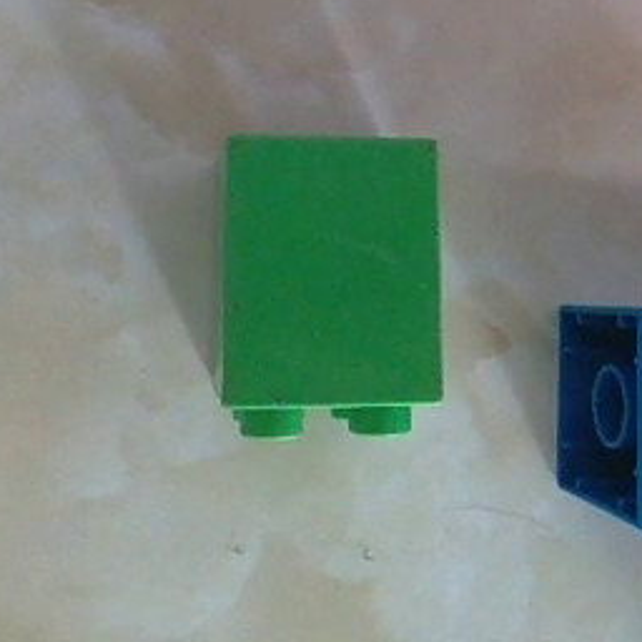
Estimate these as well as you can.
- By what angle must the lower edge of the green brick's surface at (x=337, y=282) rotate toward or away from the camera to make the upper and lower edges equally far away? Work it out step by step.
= Normal (right, down, forward): x=0.13, y=0.04, z=-0.99
Result: 0°
